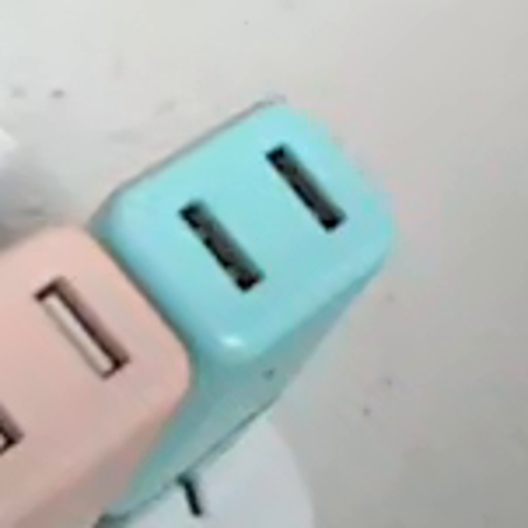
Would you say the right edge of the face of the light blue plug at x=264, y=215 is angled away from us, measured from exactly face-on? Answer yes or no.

Yes

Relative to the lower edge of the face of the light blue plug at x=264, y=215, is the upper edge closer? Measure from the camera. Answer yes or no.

No

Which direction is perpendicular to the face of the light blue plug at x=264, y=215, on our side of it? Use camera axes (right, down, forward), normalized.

[0.50, -0.55, -0.67]

